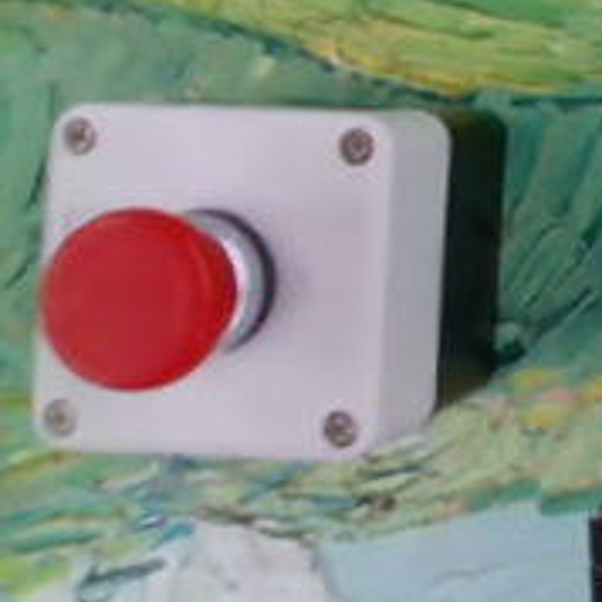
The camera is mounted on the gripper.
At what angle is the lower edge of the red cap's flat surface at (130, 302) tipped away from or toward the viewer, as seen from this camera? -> away by 6 degrees
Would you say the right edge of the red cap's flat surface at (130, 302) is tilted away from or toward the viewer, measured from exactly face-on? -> toward
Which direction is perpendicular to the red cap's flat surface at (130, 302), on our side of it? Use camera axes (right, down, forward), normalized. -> x=-0.37, y=0.09, z=-0.93
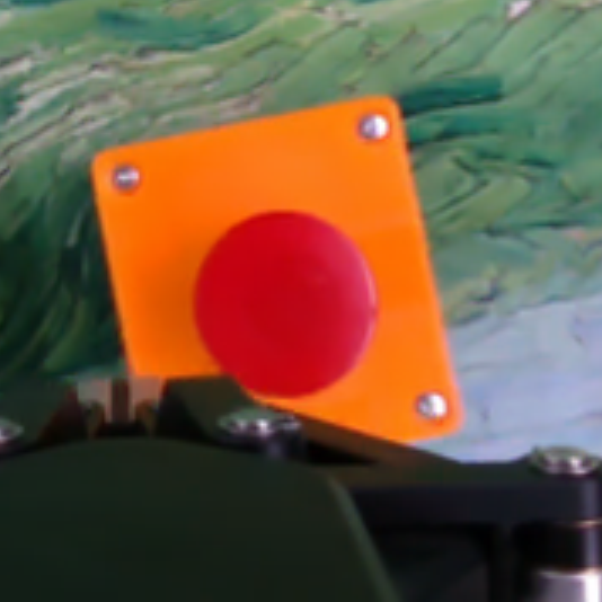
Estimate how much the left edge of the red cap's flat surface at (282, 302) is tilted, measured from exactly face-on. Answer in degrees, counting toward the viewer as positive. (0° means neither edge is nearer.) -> 2
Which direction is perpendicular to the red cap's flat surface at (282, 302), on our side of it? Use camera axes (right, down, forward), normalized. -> x=0.05, y=0.08, z=-1.00
